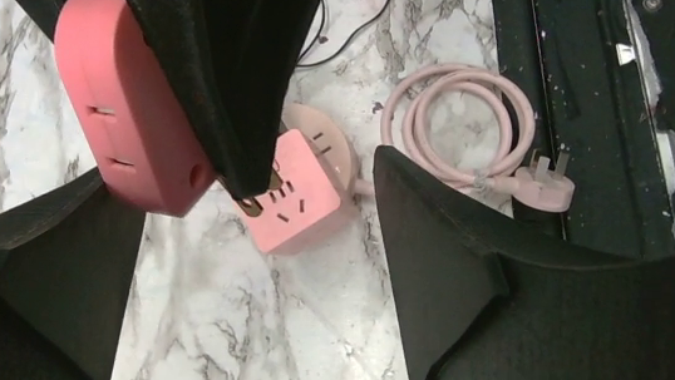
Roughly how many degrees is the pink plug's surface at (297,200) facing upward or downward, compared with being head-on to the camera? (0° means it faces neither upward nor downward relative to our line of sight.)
Upward by 8 degrees.
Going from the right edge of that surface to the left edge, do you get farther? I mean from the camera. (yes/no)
Yes.
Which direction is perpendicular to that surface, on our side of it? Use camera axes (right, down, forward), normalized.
[-0.18, -0.15, -0.97]
